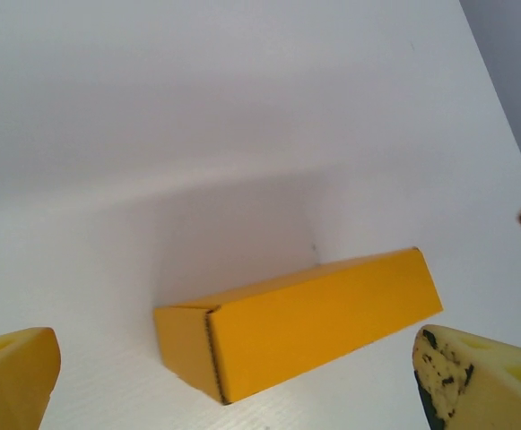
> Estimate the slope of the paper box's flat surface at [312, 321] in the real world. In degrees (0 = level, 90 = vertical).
1°
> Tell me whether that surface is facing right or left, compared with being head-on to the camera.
Right
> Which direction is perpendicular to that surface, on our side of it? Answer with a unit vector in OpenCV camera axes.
[0.47, -0.22, -0.85]
